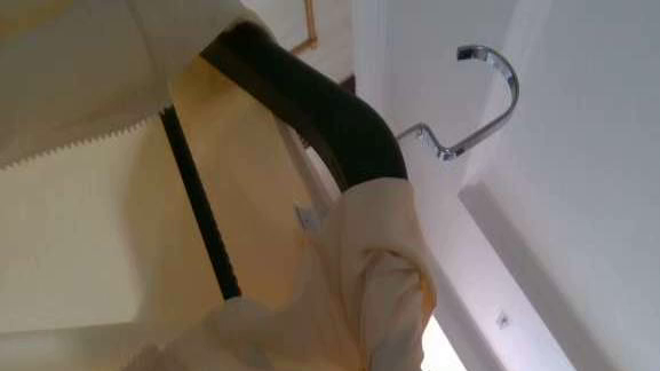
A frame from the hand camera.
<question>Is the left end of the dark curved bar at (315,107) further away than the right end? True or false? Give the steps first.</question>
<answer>Ends: left (211,23); right (404,180)
Axis, right to left (right, down, forward): (-0.75, -0.49, 0.45)
Result: true</answer>
